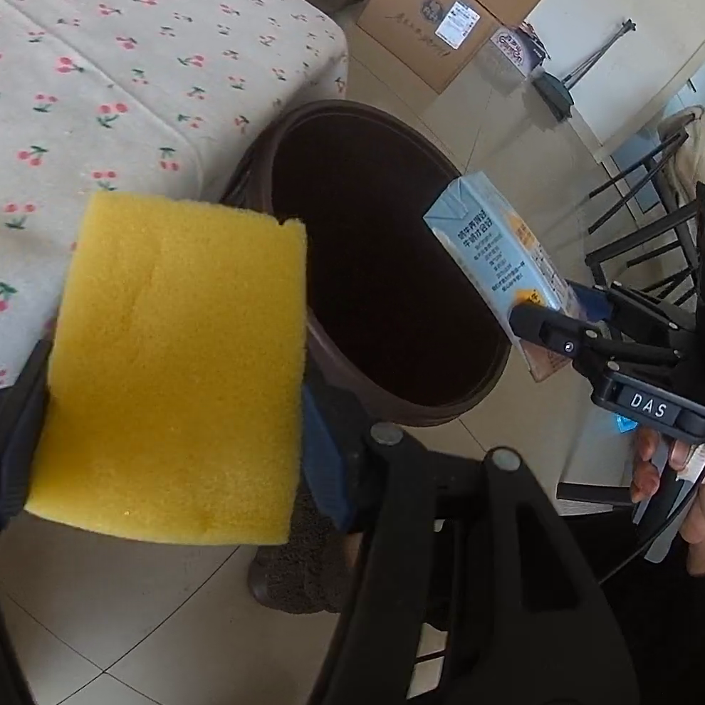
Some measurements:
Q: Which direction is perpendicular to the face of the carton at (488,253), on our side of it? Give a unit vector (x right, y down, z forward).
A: (-0.34, 0.31, -0.89)
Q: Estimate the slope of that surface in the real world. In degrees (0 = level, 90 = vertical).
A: 69 deg
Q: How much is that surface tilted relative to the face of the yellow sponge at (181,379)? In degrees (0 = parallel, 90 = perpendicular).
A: 57 deg
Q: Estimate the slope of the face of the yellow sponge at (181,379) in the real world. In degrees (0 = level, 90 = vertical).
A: 11 deg
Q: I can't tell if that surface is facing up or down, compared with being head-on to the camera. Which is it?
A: Up
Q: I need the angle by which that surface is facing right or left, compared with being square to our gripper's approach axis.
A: 5 deg right
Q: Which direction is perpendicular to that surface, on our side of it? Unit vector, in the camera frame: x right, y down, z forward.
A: (0.45, -0.23, -0.86)
